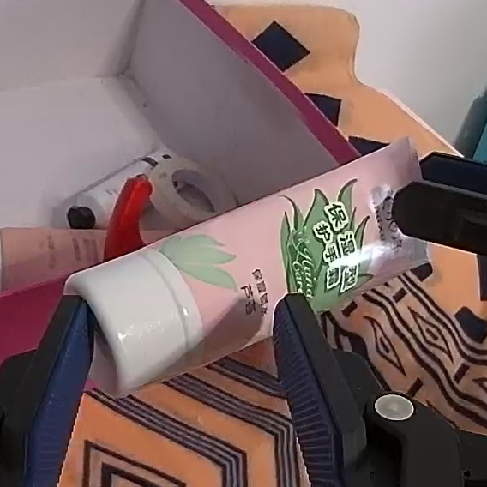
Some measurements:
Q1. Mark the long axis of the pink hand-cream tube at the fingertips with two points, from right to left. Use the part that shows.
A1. x=430, y=177 and x=79, y=349

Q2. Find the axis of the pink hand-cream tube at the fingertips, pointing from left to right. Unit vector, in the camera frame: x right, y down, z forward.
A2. [0.73, -0.32, 0.60]

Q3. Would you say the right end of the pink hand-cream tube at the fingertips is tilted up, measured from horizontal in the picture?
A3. yes

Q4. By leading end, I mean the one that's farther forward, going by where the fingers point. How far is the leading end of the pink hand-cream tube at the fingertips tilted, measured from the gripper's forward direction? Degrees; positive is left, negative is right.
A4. -53

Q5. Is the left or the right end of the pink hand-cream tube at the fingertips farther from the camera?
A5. right

